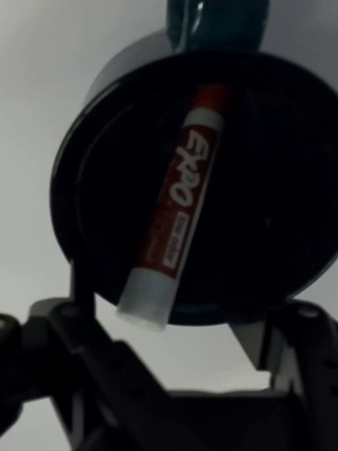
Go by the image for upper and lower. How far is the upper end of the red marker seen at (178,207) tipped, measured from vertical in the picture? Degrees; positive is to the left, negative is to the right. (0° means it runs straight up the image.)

-18

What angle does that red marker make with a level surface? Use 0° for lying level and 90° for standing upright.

47°

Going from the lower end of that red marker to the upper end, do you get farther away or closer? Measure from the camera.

Farther away

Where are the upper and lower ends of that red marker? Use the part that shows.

(218,84) and (140,323)

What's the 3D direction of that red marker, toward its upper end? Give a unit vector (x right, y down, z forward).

(0.28, -0.88, 0.38)

